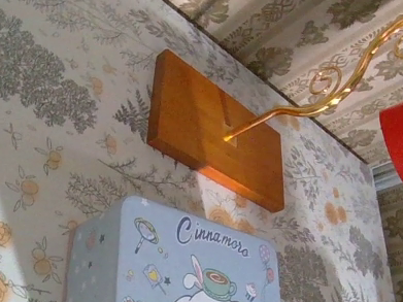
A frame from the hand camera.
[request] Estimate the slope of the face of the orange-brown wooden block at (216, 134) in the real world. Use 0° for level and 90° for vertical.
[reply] 1 deg
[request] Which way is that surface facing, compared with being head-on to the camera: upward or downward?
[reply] up
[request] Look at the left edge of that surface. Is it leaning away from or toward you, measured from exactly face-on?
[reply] toward
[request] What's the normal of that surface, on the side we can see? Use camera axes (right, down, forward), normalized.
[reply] [0.70, -0.38, -0.61]
